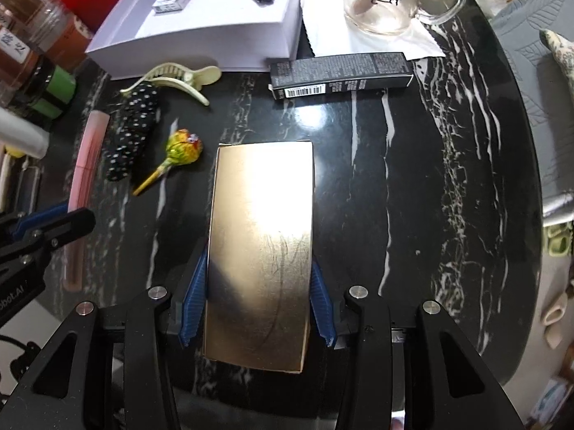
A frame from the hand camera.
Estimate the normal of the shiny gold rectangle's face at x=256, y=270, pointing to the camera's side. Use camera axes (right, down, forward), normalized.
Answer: [-0.11, -0.16, -0.98]
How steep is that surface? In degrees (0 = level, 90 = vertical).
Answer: 3°
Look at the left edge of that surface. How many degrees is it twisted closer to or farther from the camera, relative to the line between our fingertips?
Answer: 13° farther from the camera
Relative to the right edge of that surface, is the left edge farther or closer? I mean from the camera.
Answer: Farther
